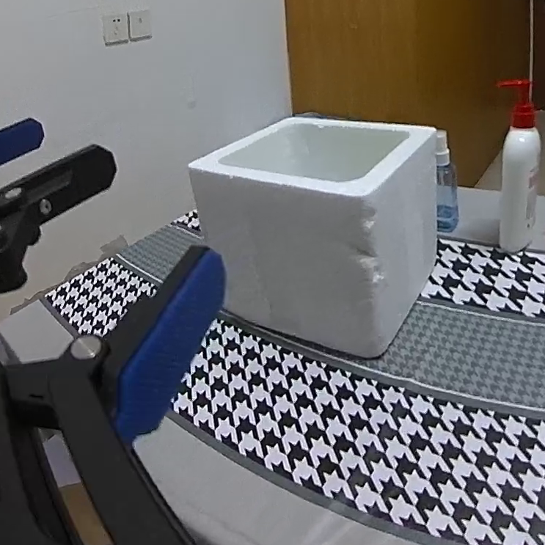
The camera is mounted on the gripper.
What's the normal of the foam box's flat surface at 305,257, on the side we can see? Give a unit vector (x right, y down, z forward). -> x=-0.52, y=0.53, z=-0.67
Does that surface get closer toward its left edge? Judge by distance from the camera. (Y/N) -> N
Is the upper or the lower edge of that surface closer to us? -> upper
